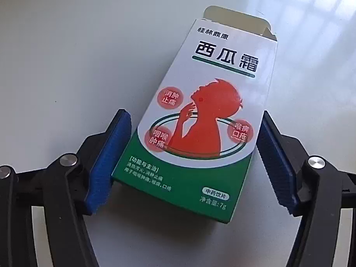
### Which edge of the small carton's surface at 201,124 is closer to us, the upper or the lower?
lower

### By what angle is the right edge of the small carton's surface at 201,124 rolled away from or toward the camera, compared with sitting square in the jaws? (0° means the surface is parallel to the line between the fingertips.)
0°

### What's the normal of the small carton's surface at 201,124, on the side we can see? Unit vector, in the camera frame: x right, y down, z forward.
x=-0.04, y=-0.31, z=-0.95

